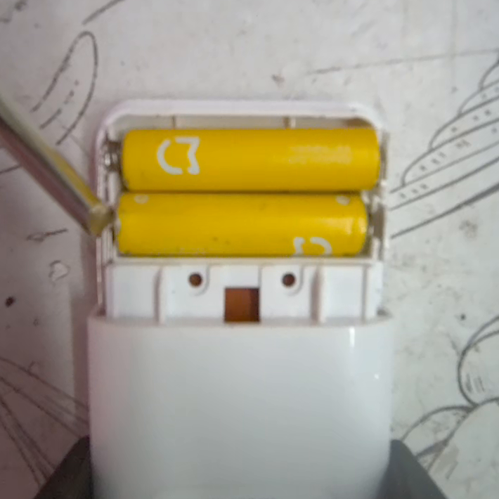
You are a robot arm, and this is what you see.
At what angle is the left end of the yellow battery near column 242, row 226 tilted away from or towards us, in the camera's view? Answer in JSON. {"direction": "towards", "degrees": 3}
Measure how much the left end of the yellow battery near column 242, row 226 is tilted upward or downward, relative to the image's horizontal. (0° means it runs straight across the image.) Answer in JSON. {"direction": "down", "degrees": 1}
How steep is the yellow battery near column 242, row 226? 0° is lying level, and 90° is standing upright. 0 degrees
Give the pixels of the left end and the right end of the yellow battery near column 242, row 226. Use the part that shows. column 116, row 228 and column 368, row 223
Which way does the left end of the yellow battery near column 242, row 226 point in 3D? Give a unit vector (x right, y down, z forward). [-1.00, 0.02, -0.06]
